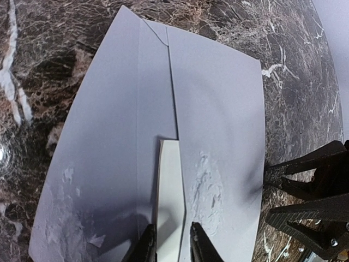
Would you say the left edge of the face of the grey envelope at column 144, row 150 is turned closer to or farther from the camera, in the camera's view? closer
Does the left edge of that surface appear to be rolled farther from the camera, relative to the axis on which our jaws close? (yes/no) no
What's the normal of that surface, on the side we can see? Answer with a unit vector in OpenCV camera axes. (0.51, -0.03, -0.86)
